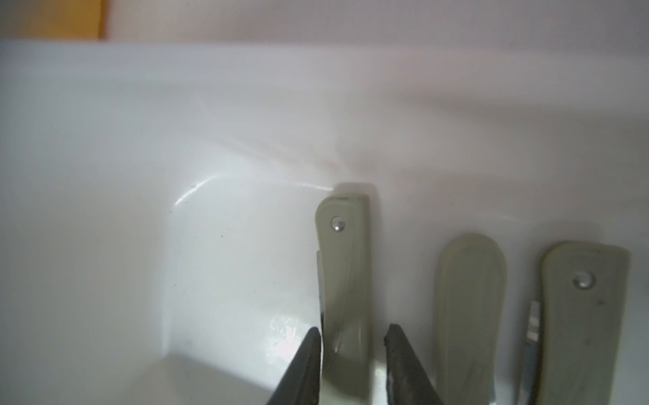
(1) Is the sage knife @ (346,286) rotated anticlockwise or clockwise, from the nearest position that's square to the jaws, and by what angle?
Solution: 1 degree anticlockwise
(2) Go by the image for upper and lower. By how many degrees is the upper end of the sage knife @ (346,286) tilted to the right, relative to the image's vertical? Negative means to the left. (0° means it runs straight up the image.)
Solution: -1
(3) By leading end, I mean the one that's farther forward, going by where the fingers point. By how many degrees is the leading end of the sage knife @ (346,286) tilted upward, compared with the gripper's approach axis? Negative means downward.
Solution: 58
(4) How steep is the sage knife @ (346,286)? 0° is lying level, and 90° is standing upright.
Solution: 10 degrees
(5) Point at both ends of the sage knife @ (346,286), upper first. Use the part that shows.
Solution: (345,194) and (347,402)
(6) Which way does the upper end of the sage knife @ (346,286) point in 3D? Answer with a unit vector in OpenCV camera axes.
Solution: x=0.00, y=-0.99, z=0.11
